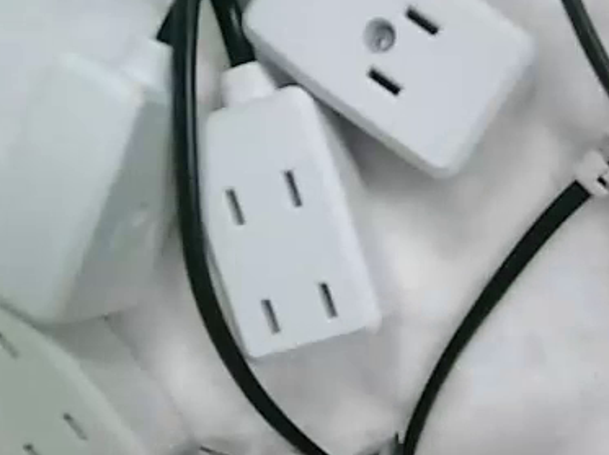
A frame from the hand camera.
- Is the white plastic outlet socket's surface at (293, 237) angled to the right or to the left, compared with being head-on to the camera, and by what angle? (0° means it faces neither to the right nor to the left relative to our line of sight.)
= 16° to the left
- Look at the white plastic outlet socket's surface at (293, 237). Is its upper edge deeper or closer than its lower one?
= closer
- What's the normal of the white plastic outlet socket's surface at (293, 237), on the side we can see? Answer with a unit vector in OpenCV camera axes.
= x=-0.26, y=0.17, z=-0.95
